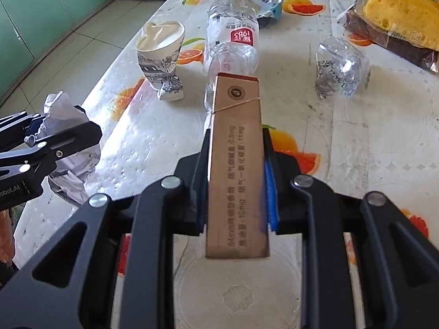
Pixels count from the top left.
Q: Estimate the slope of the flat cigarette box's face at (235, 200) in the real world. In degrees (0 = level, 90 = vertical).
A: 15 degrees
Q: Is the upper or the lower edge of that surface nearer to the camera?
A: The lower edge
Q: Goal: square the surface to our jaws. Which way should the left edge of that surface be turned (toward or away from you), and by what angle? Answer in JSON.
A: {"turn": "away", "degrees": 7}
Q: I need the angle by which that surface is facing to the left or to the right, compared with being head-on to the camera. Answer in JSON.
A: {"direction": "right", "degrees": 7}
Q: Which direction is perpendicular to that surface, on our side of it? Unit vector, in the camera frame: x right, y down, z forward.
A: (0.06, -0.40, -0.91)
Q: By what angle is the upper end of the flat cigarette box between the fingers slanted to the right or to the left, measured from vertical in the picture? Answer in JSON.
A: {"direction": "none", "degrees": 0}
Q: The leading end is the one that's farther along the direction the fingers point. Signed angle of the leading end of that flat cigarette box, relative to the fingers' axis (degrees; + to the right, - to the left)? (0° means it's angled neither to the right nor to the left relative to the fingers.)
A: 0
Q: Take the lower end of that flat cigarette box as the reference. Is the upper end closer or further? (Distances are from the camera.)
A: Further
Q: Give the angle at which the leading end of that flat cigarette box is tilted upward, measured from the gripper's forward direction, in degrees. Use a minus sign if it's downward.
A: 32
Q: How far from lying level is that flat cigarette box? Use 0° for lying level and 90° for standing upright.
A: 2 degrees
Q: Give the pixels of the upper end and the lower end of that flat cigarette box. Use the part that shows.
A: (236, 72) and (236, 260)
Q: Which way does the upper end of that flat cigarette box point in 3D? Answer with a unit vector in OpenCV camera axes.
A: (0.04, -0.93, 0.38)
